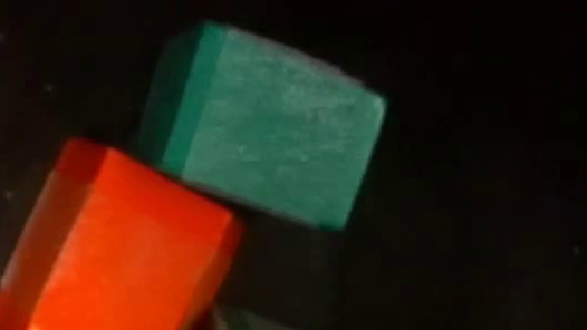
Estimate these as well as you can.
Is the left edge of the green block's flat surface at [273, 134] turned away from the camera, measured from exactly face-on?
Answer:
No.
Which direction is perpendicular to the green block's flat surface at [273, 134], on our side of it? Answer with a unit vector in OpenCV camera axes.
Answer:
x=0.20, y=0.01, z=-0.98
